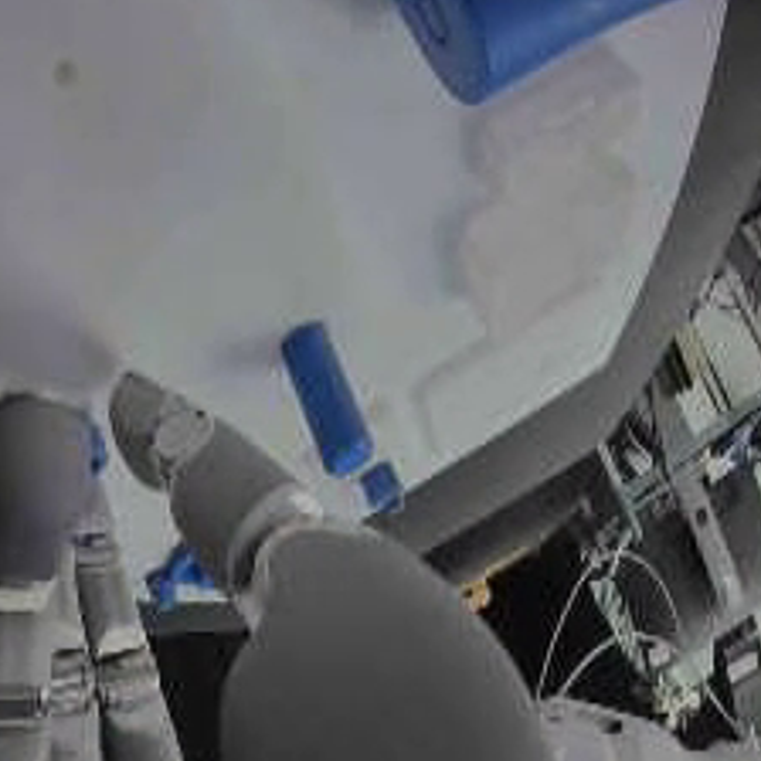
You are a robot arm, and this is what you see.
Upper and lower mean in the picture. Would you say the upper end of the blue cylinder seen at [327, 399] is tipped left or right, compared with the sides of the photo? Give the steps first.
Ends: upper [297, 328]; lower [356, 471]
Result: Left.
